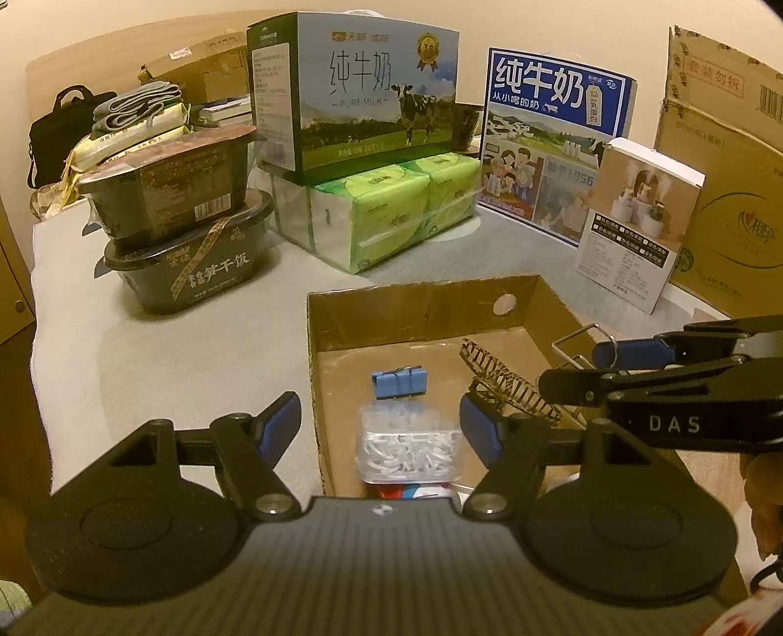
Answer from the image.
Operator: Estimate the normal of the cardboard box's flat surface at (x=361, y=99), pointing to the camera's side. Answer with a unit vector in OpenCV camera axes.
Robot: x=0.70, y=0.48, z=-0.53
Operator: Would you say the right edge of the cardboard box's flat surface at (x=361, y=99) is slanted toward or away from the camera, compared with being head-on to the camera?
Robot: away
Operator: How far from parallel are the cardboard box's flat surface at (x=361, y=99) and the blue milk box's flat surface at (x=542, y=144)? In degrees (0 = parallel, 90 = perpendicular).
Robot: 88°
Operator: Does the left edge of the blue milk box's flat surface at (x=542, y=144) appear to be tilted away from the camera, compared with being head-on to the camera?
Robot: yes
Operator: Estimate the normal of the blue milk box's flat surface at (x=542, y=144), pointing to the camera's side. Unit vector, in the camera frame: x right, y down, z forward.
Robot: x=-0.69, y=0.45, z=-0.57
